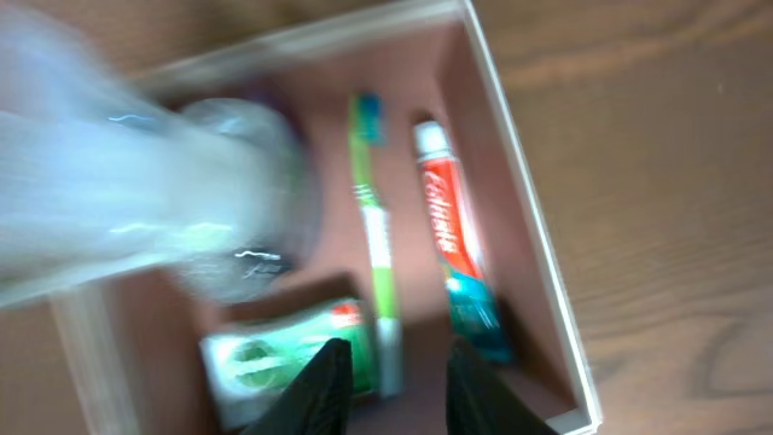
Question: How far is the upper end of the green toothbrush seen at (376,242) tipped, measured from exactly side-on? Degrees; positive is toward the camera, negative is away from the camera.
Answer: 0

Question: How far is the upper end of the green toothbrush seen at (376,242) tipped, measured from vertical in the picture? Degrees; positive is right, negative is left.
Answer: -9

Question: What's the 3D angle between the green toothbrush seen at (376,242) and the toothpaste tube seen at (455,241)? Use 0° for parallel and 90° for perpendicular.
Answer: 5 deg.

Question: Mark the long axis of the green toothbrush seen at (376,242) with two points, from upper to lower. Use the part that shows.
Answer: (353,95) and (399,394)

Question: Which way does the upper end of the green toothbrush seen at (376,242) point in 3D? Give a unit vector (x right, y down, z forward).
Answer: (-0.15, -0.99, 0.06)

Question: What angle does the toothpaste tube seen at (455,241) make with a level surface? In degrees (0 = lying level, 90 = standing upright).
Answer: 2 deg.

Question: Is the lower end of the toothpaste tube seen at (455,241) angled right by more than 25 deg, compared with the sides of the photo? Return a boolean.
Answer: False

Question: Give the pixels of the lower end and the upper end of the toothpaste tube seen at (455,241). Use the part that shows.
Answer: (486,366) and (425,122)

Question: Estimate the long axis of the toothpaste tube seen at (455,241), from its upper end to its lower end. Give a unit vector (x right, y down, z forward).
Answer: (0.23, 0.97, -0.08)

